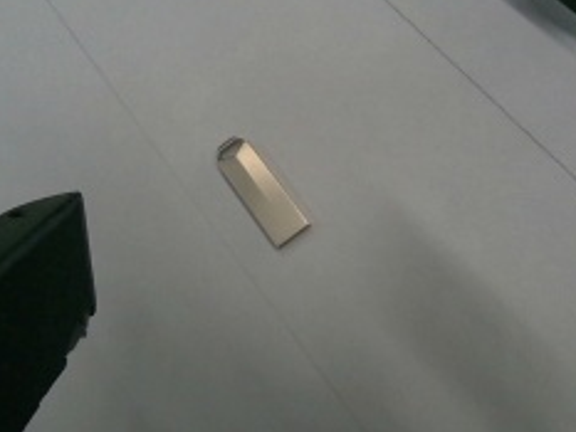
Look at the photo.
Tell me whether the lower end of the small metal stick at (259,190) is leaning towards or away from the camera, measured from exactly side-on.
towards the camera

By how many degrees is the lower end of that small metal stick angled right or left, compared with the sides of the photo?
36° right

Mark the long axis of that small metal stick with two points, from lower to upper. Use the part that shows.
(294,238) and (224,142)

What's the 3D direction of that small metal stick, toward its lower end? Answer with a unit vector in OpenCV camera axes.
(0.57, 0.76, -0.30)

